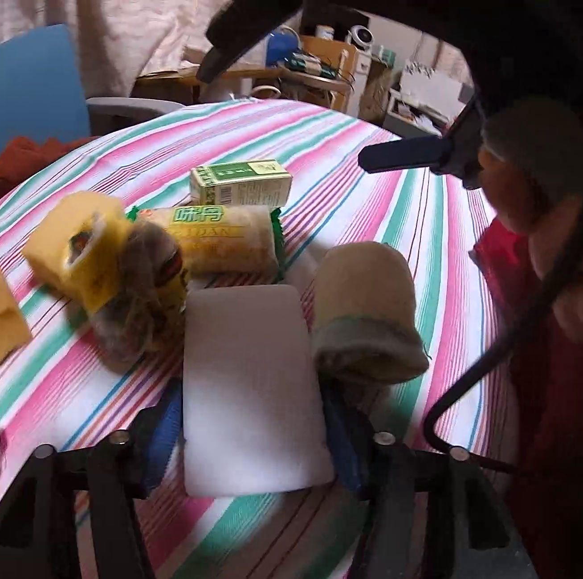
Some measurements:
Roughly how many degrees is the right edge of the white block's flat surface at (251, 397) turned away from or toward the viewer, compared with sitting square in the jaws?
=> 1 degree toward
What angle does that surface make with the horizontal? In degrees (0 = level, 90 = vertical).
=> 3 degrees
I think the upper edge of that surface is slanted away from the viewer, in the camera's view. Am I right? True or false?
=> true
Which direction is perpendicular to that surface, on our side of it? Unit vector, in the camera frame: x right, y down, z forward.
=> x=0.12, y=-0.61, z=-0.79
